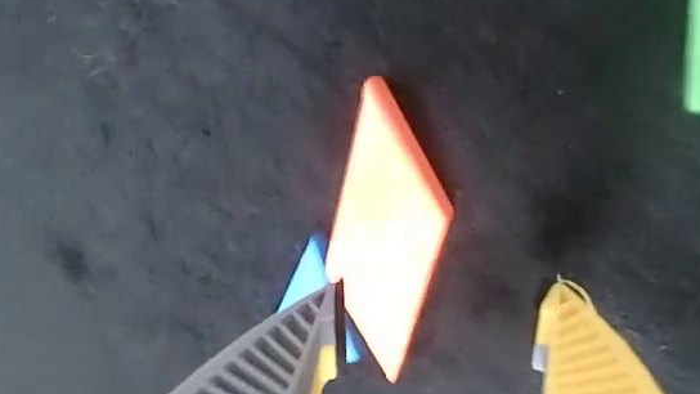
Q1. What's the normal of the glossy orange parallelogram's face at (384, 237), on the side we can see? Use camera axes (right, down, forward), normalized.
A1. [-0.37, 0.34, -0.86]

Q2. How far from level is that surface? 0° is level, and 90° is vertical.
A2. 3 deg

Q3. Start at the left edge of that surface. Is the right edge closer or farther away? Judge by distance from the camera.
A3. closer

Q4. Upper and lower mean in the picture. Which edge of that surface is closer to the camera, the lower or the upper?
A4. the upper edge

